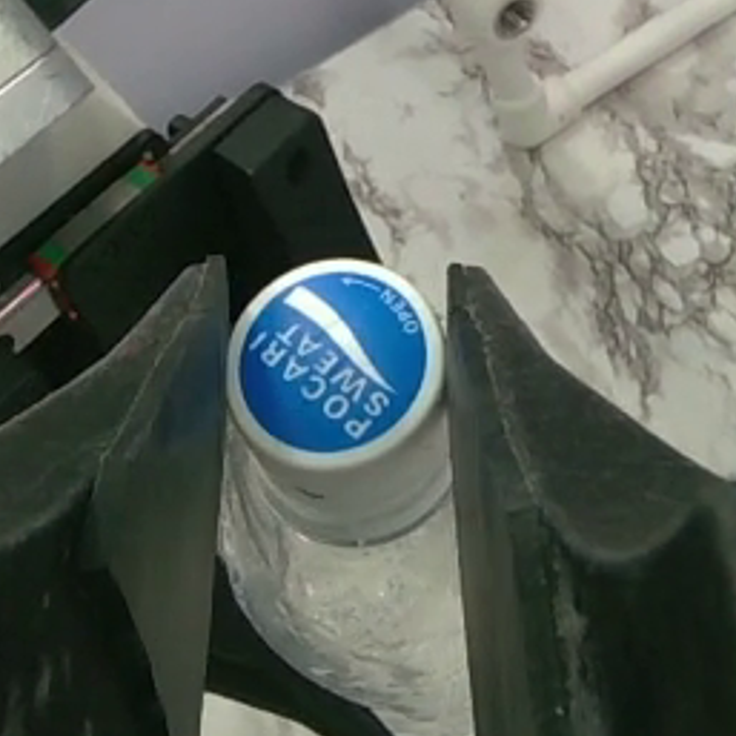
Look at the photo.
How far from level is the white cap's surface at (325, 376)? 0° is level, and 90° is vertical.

21°

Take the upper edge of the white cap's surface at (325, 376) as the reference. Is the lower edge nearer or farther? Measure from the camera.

nearer

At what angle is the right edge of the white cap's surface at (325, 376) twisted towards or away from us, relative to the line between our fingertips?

1° towards us

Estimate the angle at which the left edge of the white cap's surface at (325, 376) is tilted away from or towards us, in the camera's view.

5° away from us

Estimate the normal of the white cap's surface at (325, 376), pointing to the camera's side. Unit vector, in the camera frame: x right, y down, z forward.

x=-0.05, y=-0.24, z=-0.97

